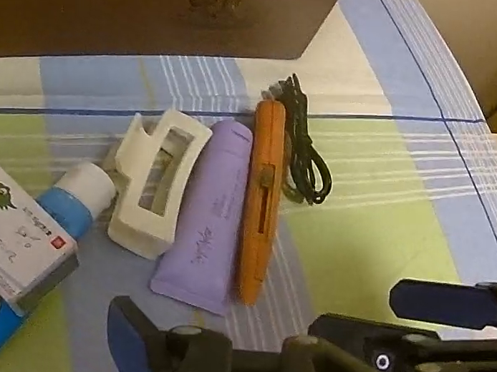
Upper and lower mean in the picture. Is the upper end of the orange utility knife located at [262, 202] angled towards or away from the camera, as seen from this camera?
away from the camera
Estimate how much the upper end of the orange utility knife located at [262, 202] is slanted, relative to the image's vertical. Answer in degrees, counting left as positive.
-8
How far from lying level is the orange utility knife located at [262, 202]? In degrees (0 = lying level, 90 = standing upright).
4°
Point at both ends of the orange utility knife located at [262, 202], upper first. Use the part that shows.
[273, 100] and [246, 304]
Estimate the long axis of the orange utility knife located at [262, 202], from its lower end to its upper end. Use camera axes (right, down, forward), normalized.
x=0.12, y=-0.84, z=0.52
